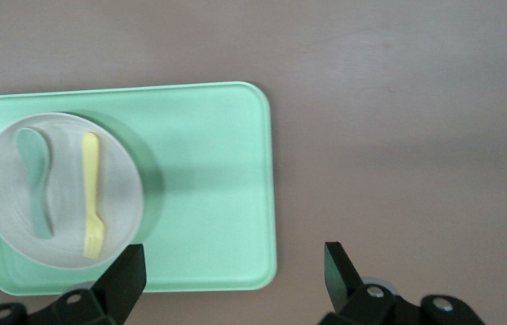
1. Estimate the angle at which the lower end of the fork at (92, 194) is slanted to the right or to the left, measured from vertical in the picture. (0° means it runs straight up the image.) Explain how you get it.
Ends: lower (95, 258); upper (89, 132)
Result: 3° right
